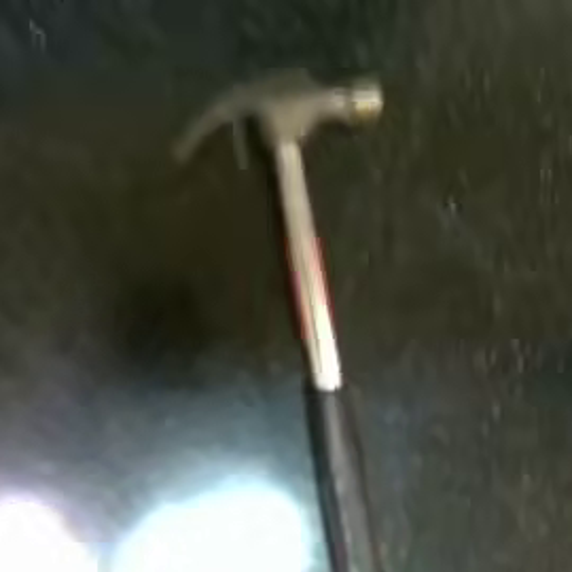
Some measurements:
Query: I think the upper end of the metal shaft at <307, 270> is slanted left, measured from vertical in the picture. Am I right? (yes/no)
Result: yes
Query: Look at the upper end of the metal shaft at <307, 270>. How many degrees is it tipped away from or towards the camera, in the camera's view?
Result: towards by 2 degrees
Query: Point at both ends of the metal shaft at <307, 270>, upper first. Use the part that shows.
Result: <285, 142> and <328, 391>
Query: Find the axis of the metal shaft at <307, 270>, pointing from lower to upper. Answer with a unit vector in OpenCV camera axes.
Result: x=-0.17, y=-0.98, z=-0.05
